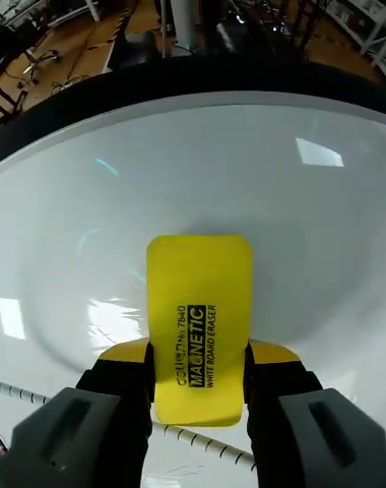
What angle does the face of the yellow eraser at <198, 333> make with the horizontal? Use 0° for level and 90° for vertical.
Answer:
4°.
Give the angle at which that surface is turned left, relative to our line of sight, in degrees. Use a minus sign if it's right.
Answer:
0
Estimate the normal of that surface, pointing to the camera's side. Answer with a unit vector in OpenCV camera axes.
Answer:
x=-0.02, y=-0.07, z=-1.00
